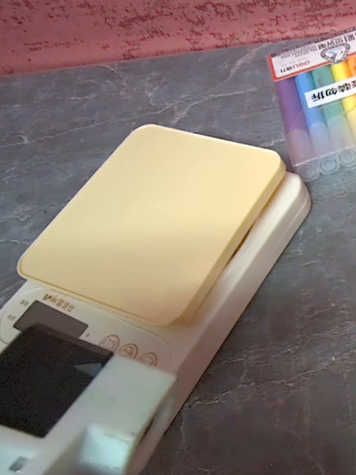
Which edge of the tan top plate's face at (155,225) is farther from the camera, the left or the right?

Left.

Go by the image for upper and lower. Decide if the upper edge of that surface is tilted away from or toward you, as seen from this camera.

Away.

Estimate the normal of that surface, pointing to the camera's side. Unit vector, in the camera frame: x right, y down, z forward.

x=-0.53, y=-0.57, z=-0.63

